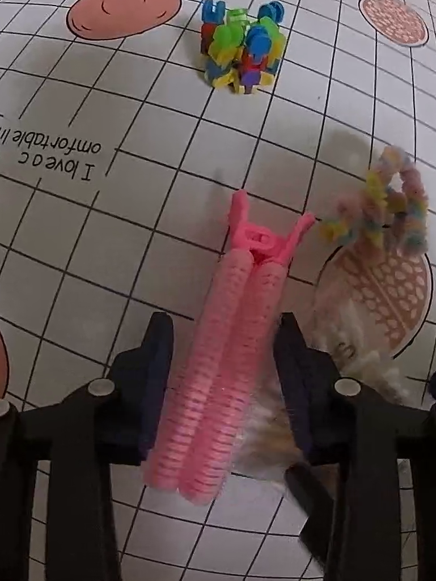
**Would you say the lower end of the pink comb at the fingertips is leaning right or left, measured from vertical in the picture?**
left

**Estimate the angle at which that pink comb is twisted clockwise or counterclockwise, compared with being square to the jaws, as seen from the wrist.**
clockwise by 22°

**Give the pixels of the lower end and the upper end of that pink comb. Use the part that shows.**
column 173, row 495 and column 275, row 199

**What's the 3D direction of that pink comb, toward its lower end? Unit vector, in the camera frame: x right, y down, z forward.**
[-0.32, 0.94, -0.14]

